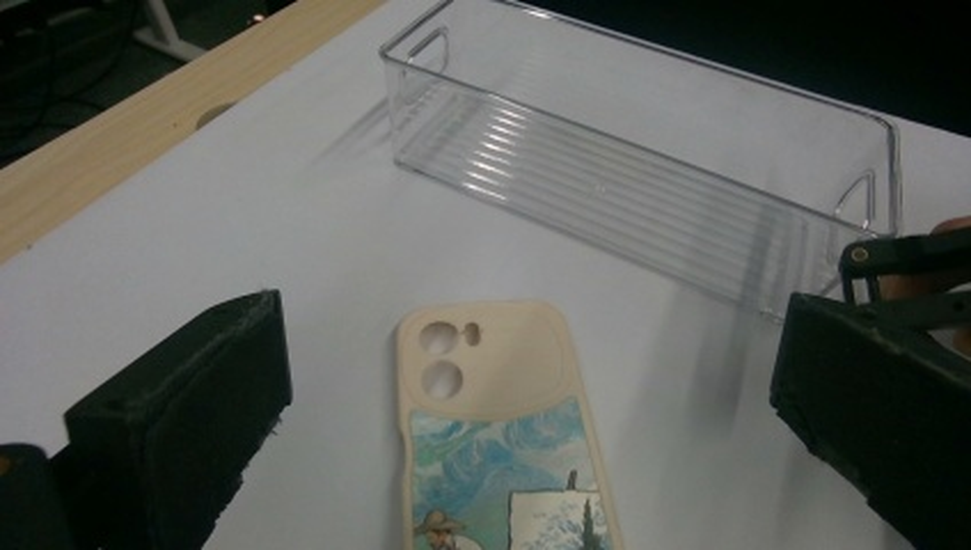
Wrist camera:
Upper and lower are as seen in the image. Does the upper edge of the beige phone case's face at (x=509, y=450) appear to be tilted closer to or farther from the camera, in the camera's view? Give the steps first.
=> Normal (right, down, forward): [0.08, -0.61, -0.79]
Result: farther
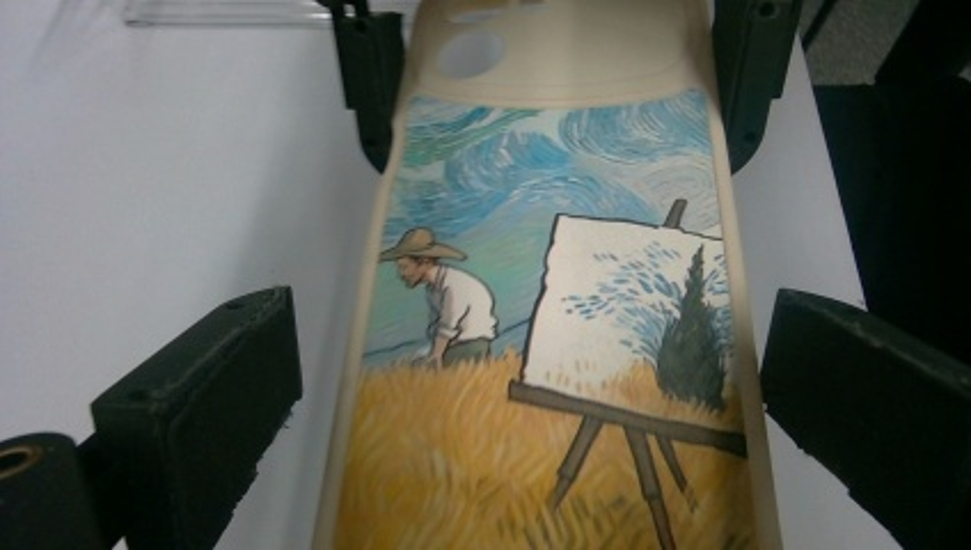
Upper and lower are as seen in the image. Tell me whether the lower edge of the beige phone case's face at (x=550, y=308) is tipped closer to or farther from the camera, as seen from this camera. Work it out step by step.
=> Normal (right, down, forward): [-0.08, -0.41, -0.91]
Result: closer
